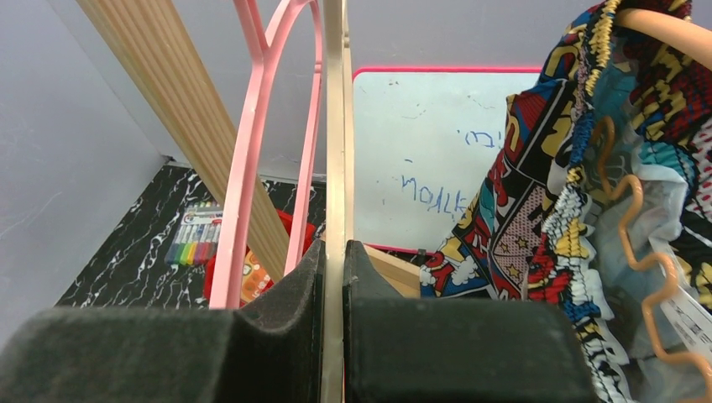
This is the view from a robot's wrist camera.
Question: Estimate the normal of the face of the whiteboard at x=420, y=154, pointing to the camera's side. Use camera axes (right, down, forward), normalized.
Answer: x=-0.30, y=0.27, z=-0.92

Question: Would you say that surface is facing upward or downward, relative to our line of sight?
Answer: Downward.

